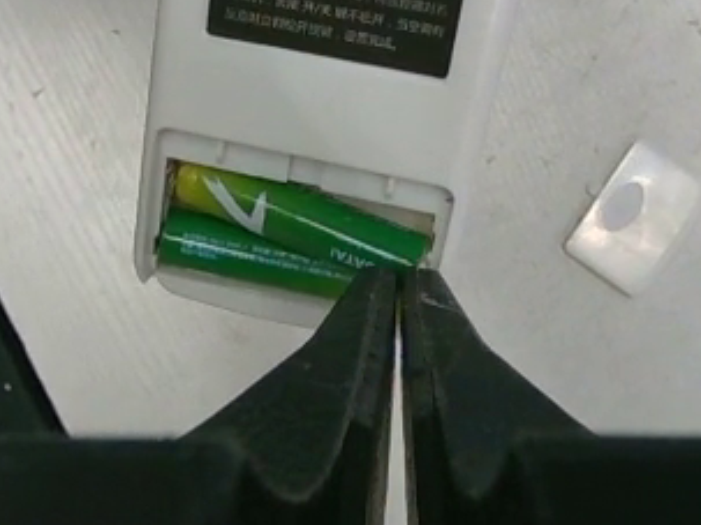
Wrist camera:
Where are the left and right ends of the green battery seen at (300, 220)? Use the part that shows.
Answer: (173, 179) and (424, 260)
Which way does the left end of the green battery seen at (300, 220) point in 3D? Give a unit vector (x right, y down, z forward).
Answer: [-0.95, -0.31, 0.09]
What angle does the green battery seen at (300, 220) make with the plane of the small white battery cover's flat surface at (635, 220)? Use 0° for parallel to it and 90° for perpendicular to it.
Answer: 5 degrees
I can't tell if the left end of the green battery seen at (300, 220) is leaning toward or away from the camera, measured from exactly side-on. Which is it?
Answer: Away
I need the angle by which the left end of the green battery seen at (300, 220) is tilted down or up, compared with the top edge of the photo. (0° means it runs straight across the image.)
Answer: 18 degrees up
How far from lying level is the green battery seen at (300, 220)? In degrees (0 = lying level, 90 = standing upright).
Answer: 9 degrees
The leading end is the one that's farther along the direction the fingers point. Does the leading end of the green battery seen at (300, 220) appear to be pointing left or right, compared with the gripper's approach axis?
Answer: Left
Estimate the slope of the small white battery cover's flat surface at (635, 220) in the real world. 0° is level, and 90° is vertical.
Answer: 4 degrees
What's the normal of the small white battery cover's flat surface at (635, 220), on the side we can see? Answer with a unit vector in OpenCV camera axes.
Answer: [-0.02, 0.07, -1.00]
